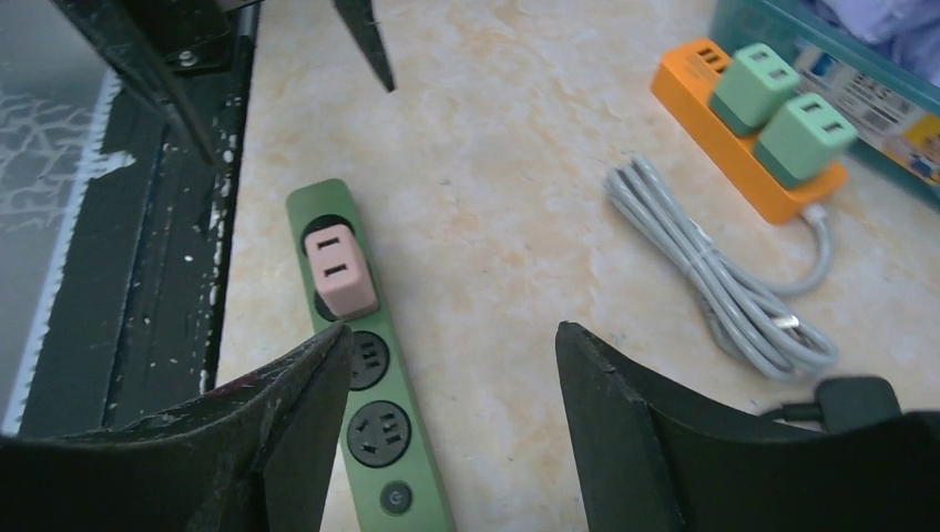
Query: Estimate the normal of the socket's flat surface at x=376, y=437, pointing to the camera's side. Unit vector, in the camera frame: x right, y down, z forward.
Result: (-0.05, -0.45, -0.89)
